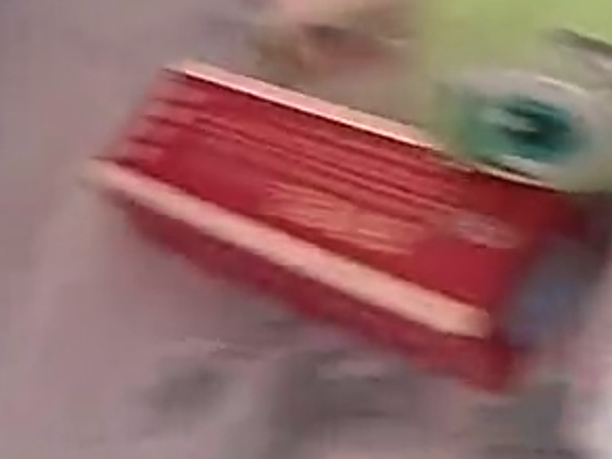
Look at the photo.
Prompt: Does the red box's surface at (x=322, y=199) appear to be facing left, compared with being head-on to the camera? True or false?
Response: True

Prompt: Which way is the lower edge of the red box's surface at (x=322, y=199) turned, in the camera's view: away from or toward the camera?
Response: Toward

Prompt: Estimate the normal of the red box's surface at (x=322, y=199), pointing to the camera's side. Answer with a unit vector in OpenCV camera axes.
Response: [-0.47, -0.57, -0.68]

